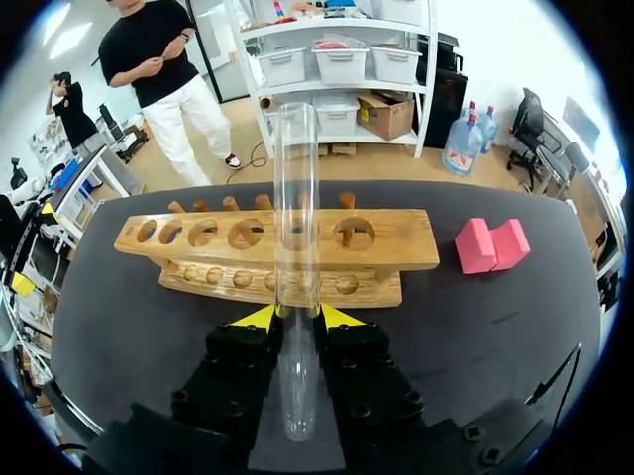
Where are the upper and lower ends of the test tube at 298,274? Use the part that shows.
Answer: 298,103 and 301,440
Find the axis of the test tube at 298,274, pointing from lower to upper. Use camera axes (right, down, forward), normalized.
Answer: (-0.01, -1.00, 0.06)
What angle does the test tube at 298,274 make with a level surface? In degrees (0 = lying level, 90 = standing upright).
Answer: 28°
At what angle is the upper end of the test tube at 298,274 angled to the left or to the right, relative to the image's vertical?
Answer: 0°
